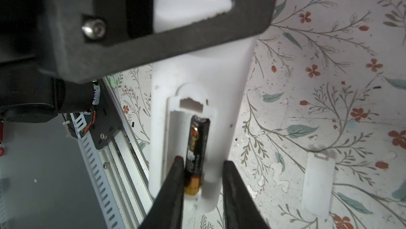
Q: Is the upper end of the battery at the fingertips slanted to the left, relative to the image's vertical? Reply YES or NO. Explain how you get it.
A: Ends: upper column 201, row 116; lower column 190, row 195
Result: NO
